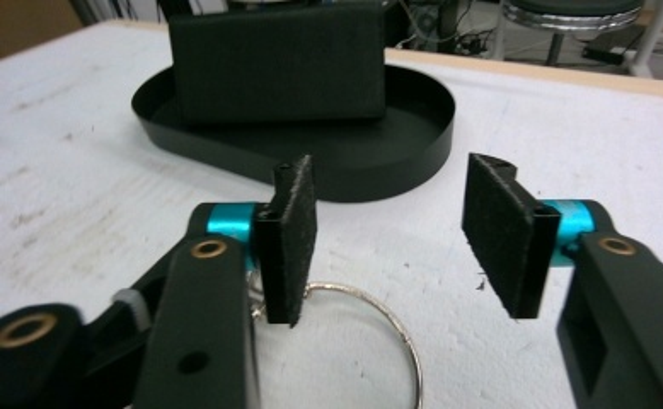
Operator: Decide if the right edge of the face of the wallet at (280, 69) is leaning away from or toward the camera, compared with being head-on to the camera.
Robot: toward
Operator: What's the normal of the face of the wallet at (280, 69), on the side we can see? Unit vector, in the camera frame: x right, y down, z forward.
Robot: (-0.21, 0.21, -0.96)
